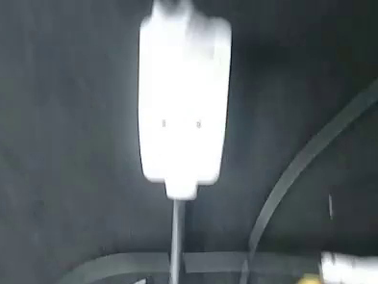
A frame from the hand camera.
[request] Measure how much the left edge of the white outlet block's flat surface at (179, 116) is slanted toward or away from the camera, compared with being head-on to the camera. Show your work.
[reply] Normal (right, down, forward): [0.03, 0.32, -0.95]
Result: toward by 1 degree
